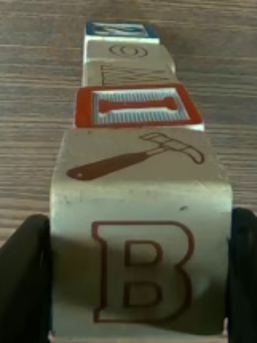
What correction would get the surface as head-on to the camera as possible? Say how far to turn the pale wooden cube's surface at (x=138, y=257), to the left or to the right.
Turn it 3 degrees to the left.
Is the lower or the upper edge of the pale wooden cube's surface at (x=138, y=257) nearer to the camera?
The upper edge.
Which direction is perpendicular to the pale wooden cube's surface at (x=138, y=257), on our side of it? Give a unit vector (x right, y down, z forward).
[0.03, 0.33, -0.94]
